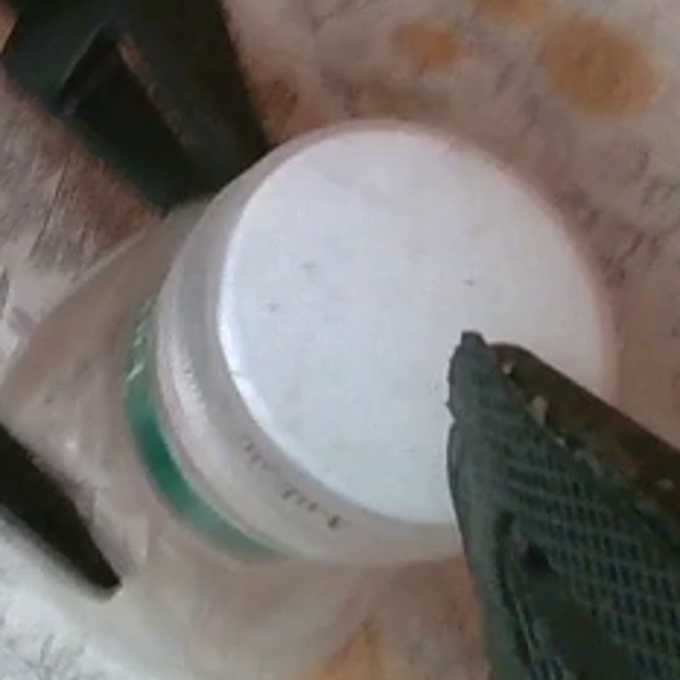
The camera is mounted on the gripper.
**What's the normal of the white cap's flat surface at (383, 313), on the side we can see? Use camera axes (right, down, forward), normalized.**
(0.31, -0.21, -0.93)

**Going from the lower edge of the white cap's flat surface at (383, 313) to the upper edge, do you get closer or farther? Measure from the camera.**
farther

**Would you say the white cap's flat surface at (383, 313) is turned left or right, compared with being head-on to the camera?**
right

